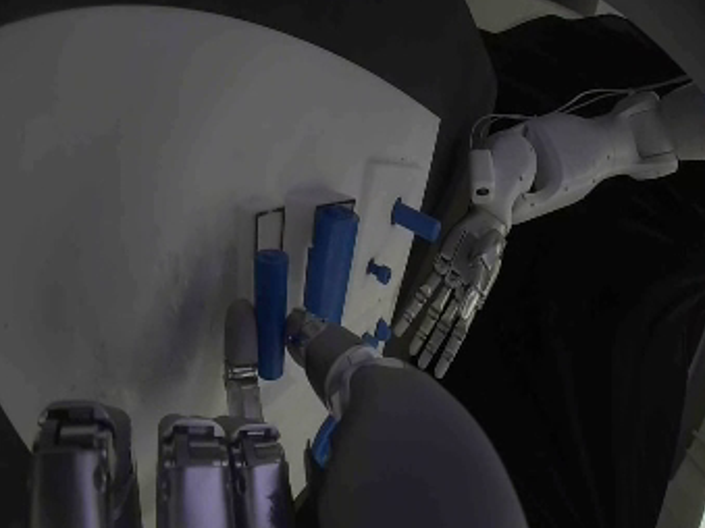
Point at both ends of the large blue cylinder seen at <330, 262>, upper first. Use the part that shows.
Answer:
<340, 205> and <319, 319>
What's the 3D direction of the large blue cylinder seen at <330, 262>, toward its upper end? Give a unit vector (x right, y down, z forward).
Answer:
x=0.25, y=-0.90, z=-0.36
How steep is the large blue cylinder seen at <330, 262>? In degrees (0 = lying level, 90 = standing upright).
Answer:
3°.
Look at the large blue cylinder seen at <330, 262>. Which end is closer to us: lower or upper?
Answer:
Upper.
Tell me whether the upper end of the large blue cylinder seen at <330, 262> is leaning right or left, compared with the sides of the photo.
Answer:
Right.
